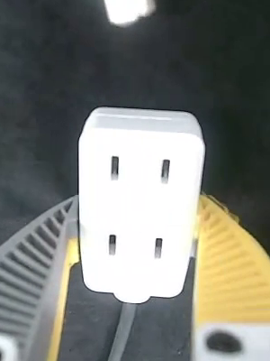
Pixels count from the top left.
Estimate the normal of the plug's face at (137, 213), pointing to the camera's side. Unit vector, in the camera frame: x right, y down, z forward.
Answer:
(-0.07, 0.46, -0.89)
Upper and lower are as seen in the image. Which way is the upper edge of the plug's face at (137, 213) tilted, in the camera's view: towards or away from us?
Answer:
Towards
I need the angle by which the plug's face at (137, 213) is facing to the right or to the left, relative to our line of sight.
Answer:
Left by 5°
